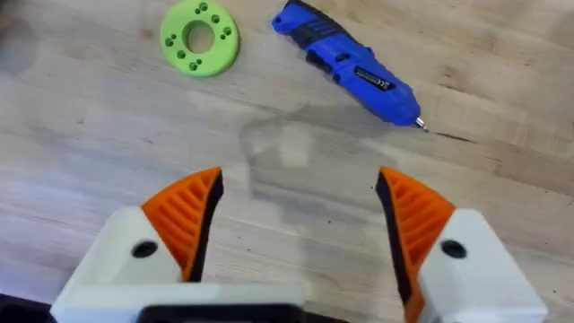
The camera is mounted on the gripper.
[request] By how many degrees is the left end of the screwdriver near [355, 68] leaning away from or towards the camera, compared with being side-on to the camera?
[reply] towards by 4 degrees
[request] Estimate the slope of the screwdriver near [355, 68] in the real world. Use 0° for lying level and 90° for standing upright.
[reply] 2 degrees
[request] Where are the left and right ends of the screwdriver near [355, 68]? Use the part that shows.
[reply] [281, 5] and [427, 130]
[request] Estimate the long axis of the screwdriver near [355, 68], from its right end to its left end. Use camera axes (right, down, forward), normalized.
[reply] [-0.77, -0.63, -0.08]
